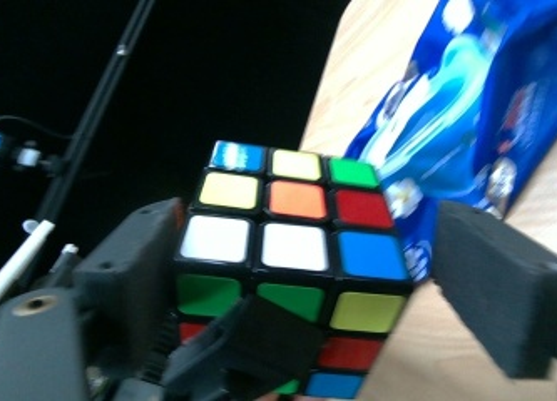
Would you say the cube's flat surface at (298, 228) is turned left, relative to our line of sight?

No.

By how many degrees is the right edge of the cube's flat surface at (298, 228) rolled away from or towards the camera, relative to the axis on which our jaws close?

Away from the camera by 5°.

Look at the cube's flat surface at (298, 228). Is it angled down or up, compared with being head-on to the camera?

Up.

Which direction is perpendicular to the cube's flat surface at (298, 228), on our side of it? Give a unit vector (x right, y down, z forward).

[0.11, -0.79, -0.61]

